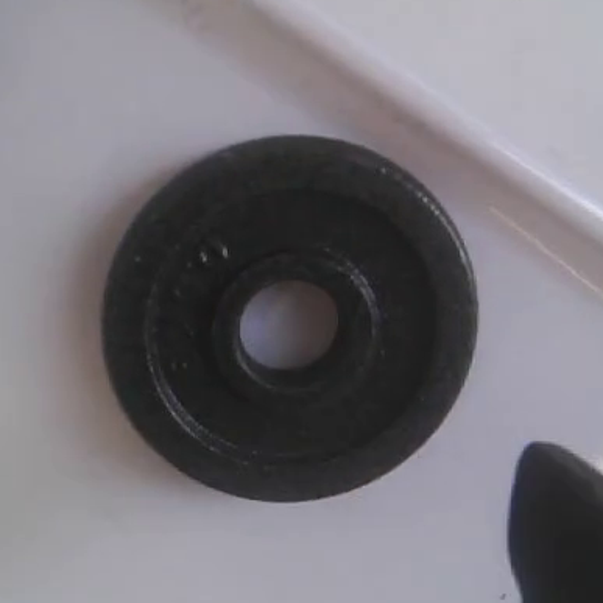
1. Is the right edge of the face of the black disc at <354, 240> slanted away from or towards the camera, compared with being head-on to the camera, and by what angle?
11 degrees away from the camera
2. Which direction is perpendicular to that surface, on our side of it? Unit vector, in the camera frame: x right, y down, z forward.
x=0.12, y=0.17, z=-0.98
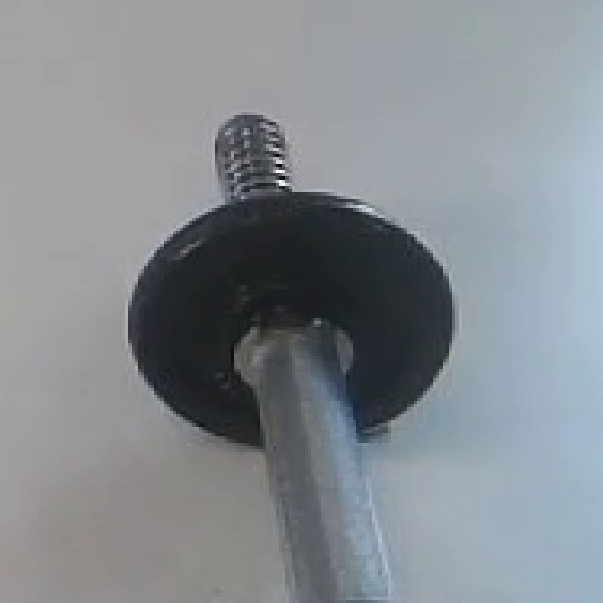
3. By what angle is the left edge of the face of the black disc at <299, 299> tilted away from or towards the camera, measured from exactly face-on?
8 degrees towards the camera
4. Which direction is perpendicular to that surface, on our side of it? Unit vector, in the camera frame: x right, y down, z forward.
x=0.12, y=0.53, z=-0.84
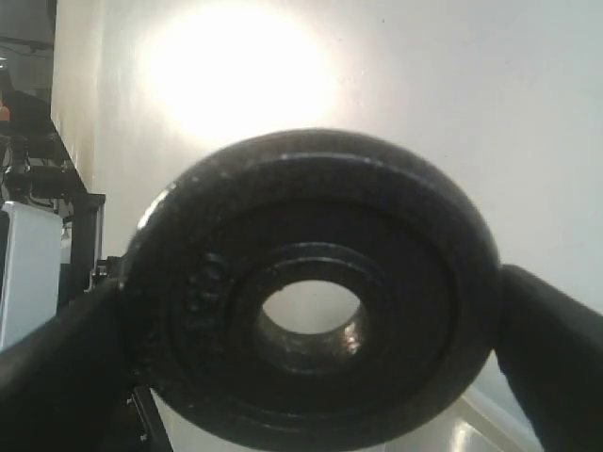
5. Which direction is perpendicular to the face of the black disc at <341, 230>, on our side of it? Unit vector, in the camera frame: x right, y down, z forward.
x=0.03, y=0.35, z=-0.94
